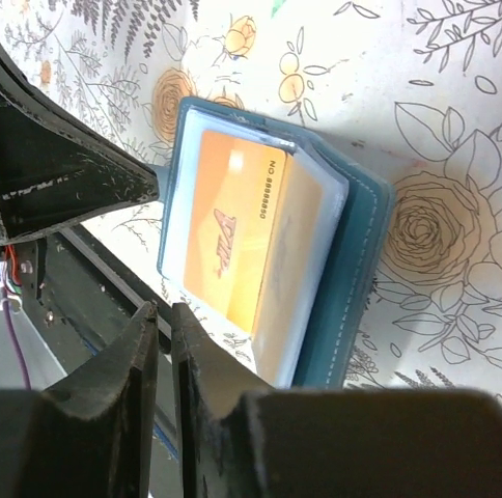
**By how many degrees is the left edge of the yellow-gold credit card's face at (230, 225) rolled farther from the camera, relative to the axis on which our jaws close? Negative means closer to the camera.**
54

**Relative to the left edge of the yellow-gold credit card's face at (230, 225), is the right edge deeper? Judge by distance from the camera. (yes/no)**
No.

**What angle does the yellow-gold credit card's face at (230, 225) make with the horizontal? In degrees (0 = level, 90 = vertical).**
2 degrees.

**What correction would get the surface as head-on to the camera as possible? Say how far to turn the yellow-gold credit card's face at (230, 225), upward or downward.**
Turn it 9 degrees upward.

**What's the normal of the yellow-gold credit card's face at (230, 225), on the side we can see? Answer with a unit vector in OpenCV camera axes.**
x=-0.69, y=0.14, z=-0.71

